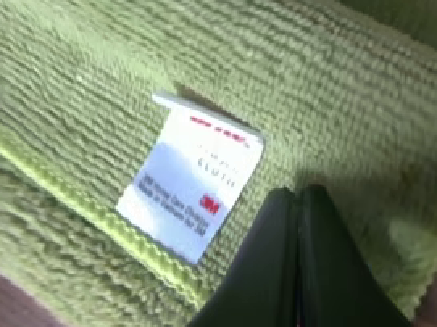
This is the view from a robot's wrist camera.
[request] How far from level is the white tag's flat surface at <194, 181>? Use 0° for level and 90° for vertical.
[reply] 1°
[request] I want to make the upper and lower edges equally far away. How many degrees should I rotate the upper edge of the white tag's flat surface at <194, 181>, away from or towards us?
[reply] turn it away from us by 18°
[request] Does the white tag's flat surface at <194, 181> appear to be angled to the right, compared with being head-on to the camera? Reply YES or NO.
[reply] NO
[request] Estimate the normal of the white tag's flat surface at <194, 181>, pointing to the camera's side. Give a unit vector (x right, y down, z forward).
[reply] (-0.42, 0.25, -0.87)
